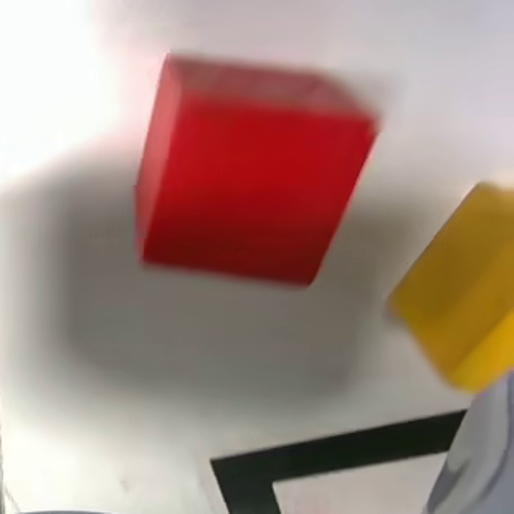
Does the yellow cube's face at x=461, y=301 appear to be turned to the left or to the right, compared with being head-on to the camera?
Left

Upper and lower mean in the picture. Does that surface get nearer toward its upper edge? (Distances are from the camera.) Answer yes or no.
No

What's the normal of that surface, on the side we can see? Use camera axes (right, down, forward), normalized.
(-0.86, -0.30, -0.42)

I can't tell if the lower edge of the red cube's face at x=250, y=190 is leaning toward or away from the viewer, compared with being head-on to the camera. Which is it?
Away

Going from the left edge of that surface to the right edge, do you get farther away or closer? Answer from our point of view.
Farther away

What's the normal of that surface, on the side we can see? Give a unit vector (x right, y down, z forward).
(0.18, 0.52, -0.84)

